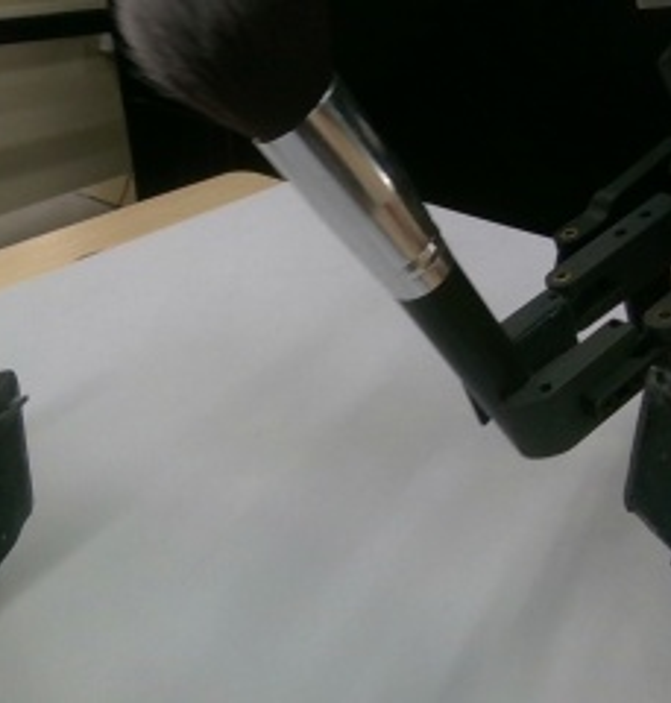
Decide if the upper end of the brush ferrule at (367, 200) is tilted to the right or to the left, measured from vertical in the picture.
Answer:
Left.
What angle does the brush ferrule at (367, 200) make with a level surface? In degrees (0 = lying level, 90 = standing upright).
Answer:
51 degrees.
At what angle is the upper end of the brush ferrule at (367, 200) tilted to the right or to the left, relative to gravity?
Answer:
Left by 38 degrees.
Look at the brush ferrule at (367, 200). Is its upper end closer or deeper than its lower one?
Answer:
Closer.
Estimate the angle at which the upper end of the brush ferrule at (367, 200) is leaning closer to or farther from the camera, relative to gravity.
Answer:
Closer by 11 degrees.
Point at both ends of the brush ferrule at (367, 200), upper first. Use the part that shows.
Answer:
(301, 107) and (431, 290)
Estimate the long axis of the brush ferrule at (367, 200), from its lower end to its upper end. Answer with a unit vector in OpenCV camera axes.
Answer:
(-0.55, -0.64, -0.53)
